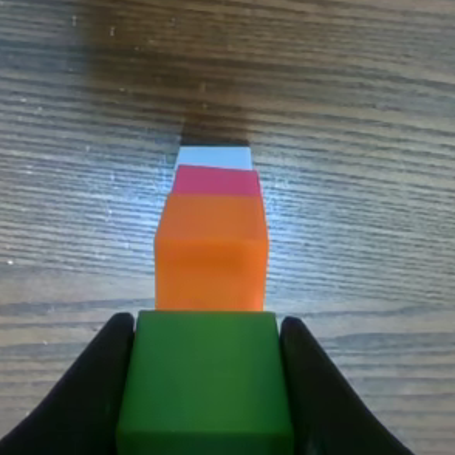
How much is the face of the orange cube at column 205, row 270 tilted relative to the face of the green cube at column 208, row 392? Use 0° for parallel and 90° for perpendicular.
79°.
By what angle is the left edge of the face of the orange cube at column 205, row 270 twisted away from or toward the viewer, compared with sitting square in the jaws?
Away by 2°.
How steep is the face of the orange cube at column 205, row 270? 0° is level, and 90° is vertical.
4°.
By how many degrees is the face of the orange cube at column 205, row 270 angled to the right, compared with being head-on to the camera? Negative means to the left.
-3
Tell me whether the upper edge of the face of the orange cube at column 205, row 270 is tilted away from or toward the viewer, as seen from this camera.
Toward.
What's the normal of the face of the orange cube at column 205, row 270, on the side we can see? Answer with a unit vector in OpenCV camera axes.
x=0.00, y=0.38, z=-0.92
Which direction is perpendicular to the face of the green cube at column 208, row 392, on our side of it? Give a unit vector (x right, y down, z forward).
x=0.07, y=-0.83, z=-0.56
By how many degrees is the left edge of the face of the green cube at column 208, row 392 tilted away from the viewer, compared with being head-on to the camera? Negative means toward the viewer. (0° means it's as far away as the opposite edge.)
-4
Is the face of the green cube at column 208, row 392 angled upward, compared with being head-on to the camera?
Yes.
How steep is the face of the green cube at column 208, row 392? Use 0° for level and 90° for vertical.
82°.
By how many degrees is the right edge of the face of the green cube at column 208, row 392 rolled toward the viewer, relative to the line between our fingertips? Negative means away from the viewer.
-1
